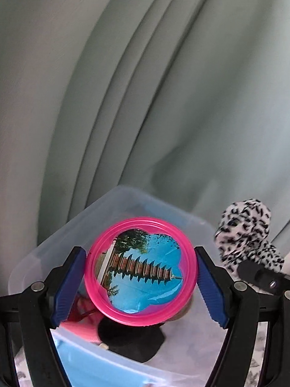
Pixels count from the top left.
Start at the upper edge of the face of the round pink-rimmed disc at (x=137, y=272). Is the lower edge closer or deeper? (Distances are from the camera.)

Closer

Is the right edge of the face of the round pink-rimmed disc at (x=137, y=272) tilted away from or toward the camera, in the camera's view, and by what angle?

Toward by 4°

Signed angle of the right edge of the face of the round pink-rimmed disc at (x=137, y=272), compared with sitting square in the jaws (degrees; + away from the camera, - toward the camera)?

-5

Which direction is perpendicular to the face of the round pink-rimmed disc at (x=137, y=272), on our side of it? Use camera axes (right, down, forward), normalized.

x=-0.04, y=-0.62, z=-0.78

